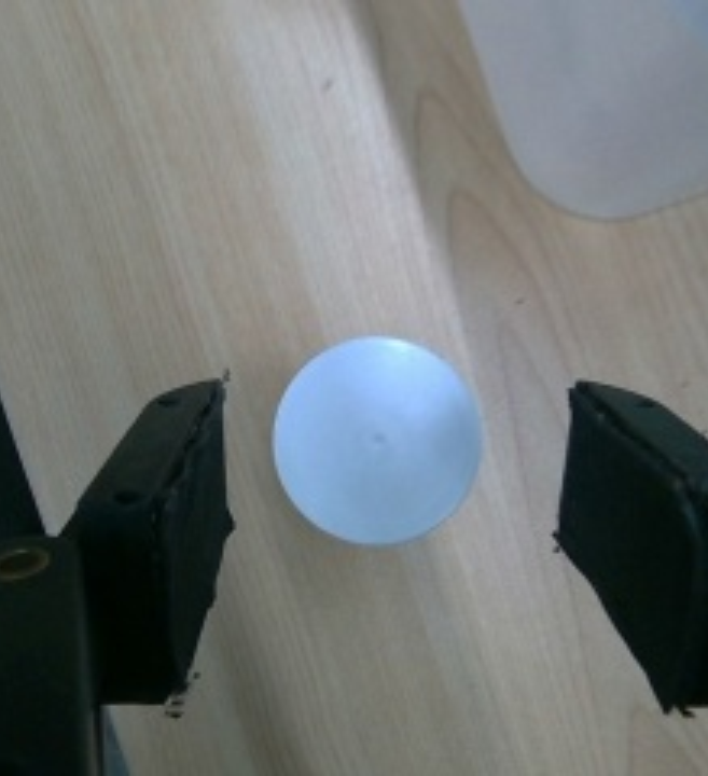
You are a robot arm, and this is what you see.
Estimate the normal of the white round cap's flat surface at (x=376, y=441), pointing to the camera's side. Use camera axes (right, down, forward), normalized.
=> x=0.05, y=-0.14, z=-0.99
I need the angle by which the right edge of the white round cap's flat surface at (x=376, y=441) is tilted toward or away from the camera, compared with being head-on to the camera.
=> 5 deg away
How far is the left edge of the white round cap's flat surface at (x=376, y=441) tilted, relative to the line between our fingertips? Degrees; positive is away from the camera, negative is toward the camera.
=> -1
